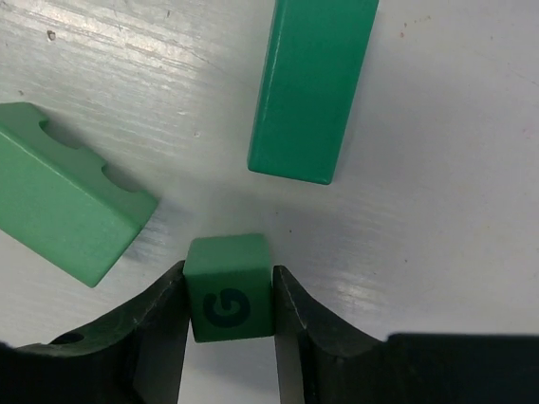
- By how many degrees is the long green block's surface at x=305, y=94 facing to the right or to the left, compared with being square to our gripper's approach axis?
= right by 1 degree
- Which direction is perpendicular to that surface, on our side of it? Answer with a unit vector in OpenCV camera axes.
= [0.06, 0.28, -0.96]
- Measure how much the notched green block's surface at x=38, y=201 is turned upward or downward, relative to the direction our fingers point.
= up by 30 degrees
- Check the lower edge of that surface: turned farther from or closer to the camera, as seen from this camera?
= farther
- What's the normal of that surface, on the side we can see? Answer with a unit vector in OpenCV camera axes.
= [0.09, 0.28, -0.96]
